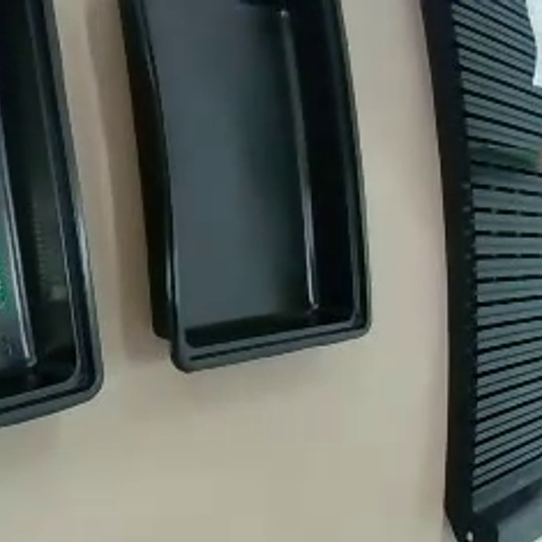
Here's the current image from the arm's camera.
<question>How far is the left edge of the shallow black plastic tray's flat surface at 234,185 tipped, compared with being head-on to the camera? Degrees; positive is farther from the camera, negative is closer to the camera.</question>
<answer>-46</answer>
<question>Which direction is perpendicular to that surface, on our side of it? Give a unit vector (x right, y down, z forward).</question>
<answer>x=0.75, y=-0.01, z=-0.67</answer>
